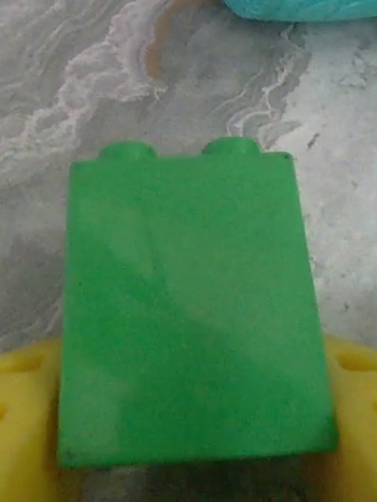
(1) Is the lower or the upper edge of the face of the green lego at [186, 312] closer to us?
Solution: Lower.
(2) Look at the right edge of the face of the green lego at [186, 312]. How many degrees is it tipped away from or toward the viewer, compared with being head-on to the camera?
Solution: Away by 2°.
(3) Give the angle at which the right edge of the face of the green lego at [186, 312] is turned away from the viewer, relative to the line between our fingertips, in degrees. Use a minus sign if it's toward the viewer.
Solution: 2
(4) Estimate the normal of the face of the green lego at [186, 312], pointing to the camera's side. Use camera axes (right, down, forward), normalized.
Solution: (0.03, -0.28, -0.96)
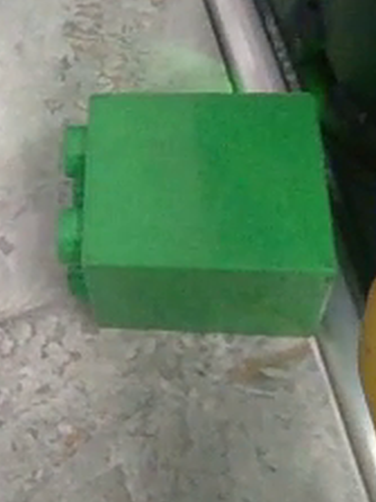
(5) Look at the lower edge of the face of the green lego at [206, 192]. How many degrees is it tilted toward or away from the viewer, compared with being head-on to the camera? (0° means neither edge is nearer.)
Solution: Toward by 25°.
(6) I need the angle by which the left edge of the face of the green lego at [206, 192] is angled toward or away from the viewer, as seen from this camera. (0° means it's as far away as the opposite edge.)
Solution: Toward by 3°.
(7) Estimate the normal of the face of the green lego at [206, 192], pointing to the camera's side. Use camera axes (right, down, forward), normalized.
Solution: (0.04, -0.36, -0.93)
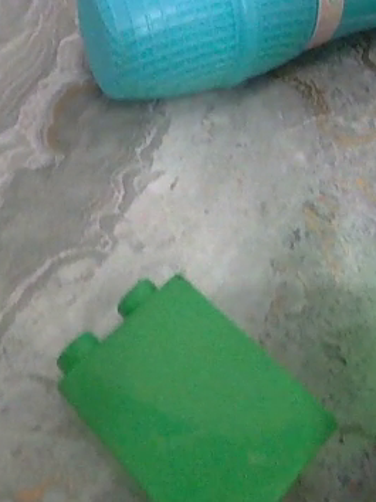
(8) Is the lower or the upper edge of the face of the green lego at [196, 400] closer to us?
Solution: Lower.
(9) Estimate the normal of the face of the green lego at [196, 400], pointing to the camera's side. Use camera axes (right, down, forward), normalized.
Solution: (0.06, -0.40, -0.91)
